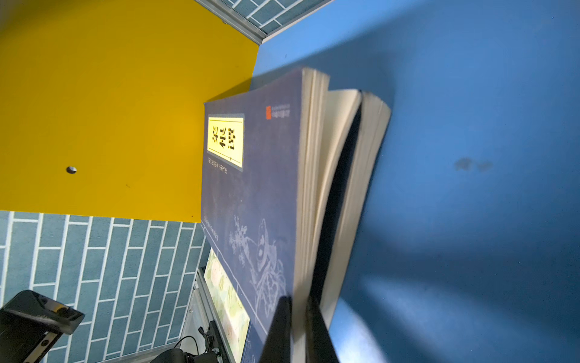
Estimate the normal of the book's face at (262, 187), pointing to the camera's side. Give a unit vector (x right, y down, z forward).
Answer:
x=-0.84, y=0.01, z=-0.55
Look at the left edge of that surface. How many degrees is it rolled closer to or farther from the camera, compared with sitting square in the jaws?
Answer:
56 deg farther from the camera
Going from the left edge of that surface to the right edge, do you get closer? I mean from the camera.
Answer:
yes
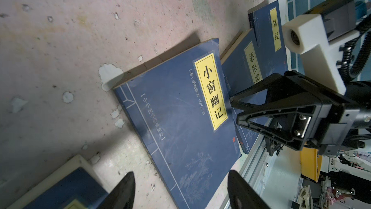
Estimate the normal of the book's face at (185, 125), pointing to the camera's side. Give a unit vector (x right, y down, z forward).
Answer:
x=0.63, y=0.13, z=-0.77
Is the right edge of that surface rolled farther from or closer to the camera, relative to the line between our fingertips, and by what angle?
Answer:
36 deg farther from the camera
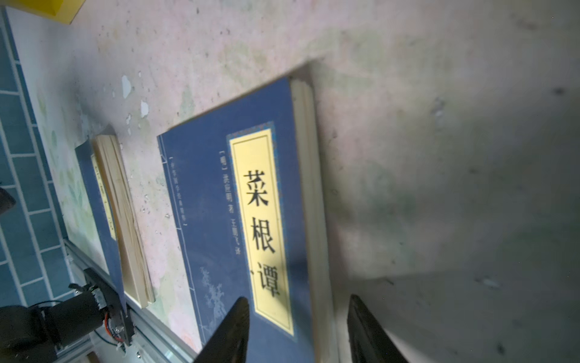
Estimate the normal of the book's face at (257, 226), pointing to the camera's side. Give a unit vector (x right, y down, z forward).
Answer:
x=-0.61, y=0.13, z=-0.78
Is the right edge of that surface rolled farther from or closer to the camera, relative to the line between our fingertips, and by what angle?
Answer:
37 deg closer to the camera
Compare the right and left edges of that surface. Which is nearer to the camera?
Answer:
the right edge
